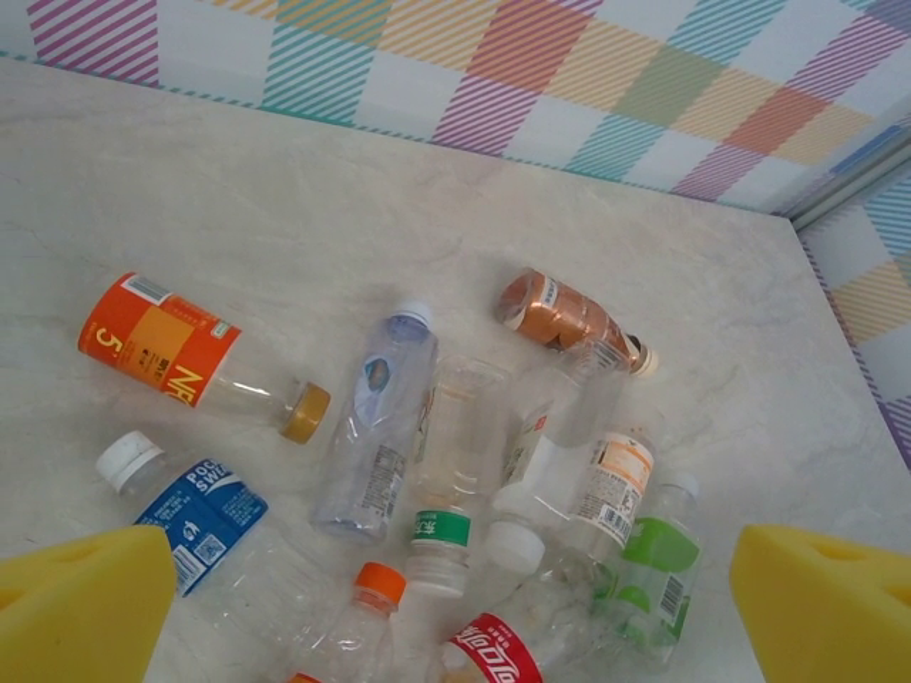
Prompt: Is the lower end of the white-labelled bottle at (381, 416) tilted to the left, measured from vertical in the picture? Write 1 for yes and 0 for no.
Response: 1

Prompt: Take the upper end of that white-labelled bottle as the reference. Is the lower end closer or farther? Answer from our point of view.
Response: Closer.

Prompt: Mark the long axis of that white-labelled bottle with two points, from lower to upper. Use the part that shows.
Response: (343, 537) and (417, 301)

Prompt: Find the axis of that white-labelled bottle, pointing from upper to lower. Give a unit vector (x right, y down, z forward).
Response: [-0.20, 0.80, -0.57]

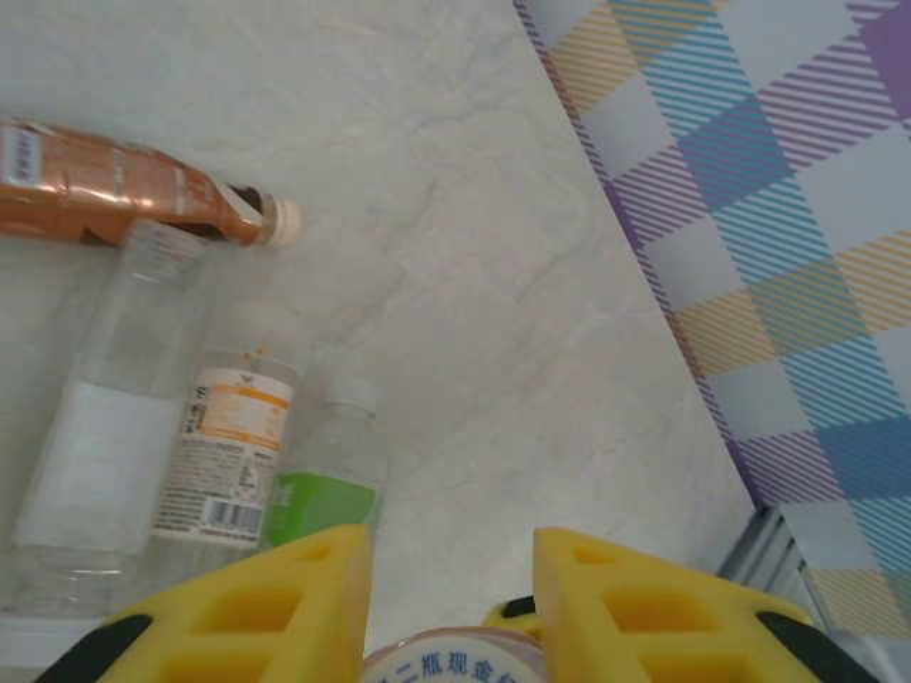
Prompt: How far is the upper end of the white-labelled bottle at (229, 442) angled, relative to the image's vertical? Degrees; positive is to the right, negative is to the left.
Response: 13

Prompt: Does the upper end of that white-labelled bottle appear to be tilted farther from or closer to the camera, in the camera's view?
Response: Farther.

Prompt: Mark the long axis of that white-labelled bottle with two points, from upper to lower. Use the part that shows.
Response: (261, 300) and (194, 601)

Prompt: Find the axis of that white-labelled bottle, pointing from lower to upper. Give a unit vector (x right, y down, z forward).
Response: [0.07, -0.92, 0.39]

